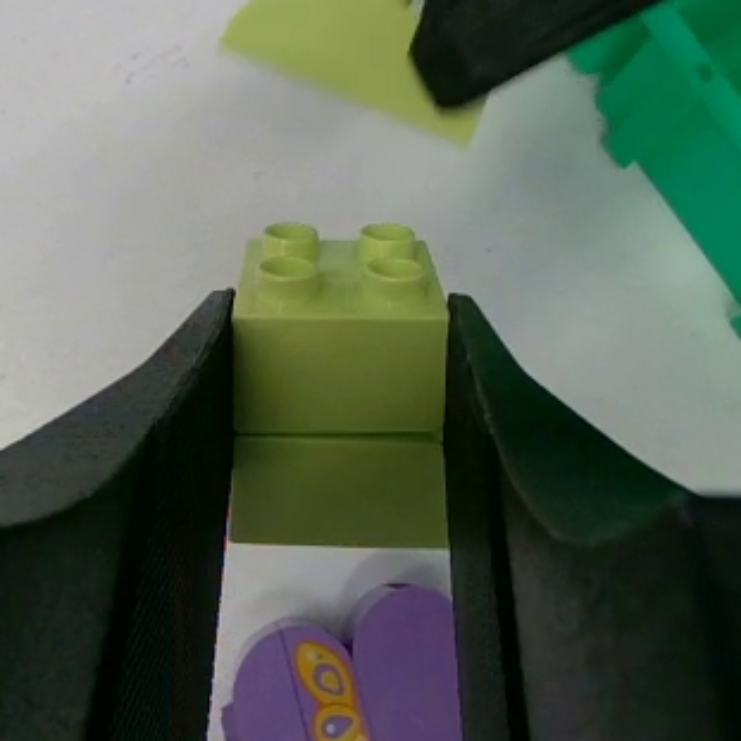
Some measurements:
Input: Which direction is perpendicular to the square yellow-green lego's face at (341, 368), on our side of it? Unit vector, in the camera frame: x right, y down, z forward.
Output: (0.04, 0.43, -0.90)
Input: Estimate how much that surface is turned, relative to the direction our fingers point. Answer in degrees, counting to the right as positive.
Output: 4
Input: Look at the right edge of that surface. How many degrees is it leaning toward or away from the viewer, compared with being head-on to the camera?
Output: 1 degree away from the viewer.
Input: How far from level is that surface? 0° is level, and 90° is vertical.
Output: 36 degrees.
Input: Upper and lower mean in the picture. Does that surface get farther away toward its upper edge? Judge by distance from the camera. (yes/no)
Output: No.
